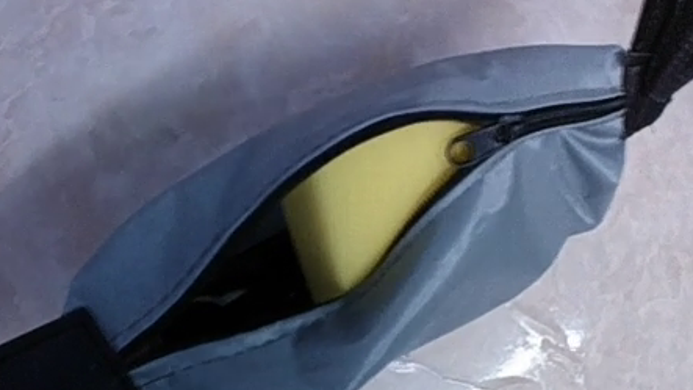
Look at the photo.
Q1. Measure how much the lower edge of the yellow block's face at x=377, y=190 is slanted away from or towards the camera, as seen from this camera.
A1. 5° away

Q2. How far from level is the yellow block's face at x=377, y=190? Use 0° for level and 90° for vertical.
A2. 20°

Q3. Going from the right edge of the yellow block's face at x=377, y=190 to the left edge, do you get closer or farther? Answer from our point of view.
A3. closer

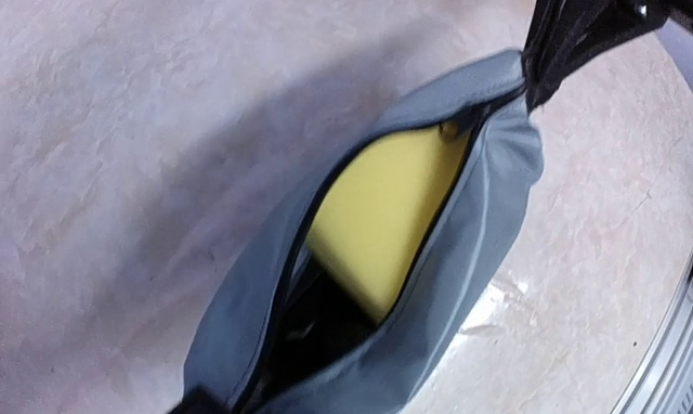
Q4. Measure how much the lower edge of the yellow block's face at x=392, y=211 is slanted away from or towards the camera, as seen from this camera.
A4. 7° towards

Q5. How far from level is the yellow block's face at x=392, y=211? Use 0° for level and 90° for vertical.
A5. 4°

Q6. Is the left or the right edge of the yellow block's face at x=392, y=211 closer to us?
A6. left

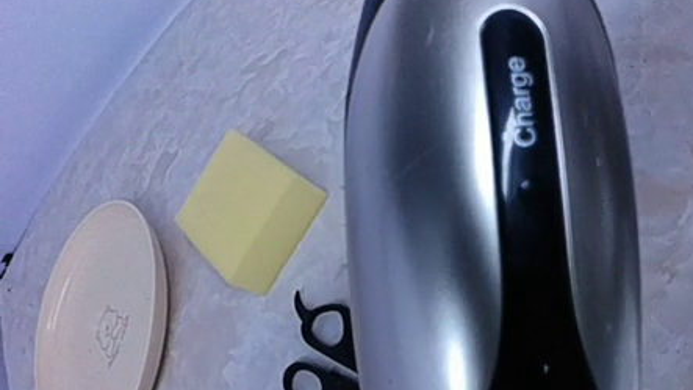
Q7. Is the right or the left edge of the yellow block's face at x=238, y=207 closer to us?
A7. right

